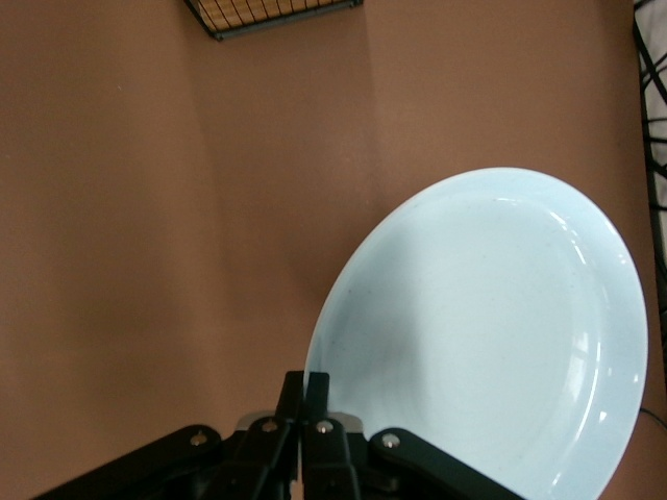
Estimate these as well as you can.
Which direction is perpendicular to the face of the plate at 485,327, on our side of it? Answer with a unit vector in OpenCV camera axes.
(0.21, 0.17, -0.96)
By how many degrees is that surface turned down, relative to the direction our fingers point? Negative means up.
4
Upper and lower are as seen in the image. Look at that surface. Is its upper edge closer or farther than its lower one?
closer
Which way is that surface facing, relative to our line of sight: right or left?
right
